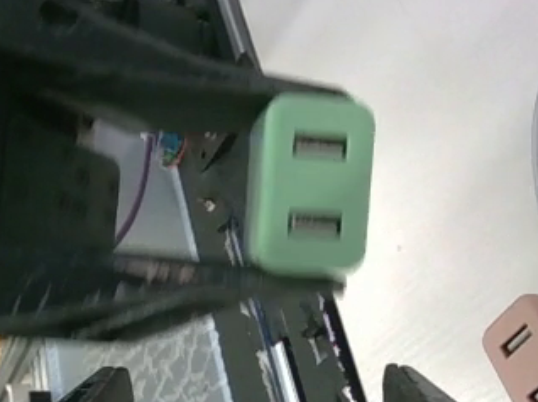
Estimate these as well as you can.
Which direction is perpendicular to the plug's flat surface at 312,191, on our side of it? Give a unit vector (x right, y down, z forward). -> [0.03, -0.06, -1.00]
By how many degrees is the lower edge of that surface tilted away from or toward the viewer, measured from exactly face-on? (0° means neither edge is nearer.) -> toward the viewer by 4°
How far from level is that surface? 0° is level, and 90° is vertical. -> 59°
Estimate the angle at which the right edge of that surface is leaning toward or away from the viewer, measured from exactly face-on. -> away from the viewer by 5°
